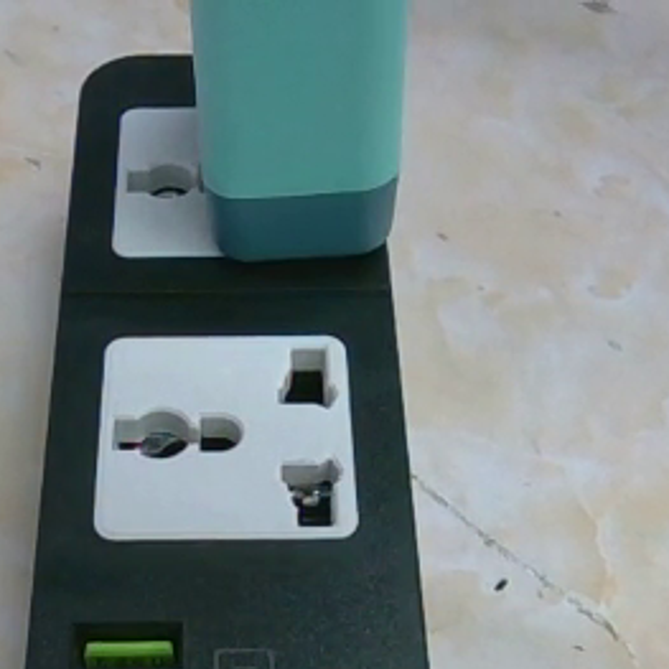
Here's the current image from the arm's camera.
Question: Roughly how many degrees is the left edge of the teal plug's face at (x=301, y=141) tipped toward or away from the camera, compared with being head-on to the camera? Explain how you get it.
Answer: Normal (right, down, forward): x=0.04, y=0.62, z=-0.78
Result: toward by 1 degree

